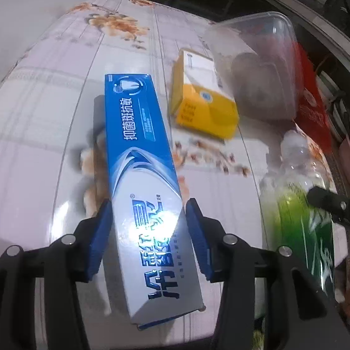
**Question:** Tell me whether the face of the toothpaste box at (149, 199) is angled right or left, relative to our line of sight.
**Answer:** right

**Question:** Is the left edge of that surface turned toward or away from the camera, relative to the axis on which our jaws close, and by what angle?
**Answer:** toward the camera by 7 degrees

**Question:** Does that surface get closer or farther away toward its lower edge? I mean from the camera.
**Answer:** closer

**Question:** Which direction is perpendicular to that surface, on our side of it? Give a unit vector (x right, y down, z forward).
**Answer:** (0.25, -0.42, -0.87)

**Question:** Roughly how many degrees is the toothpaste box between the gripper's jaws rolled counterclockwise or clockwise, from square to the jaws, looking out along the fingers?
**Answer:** counterclockwise by 14 degrees

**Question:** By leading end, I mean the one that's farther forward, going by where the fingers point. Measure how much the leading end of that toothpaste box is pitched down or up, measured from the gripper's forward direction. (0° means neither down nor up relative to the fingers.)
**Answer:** up by 45 degrees

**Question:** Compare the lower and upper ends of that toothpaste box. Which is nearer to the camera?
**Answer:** the lower end

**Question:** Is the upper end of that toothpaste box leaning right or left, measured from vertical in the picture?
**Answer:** left

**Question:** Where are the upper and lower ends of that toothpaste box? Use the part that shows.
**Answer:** (125, 71) and (171, 325)

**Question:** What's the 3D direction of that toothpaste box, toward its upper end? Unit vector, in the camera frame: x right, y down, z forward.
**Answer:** (-0.23, -0.90, 0.37)

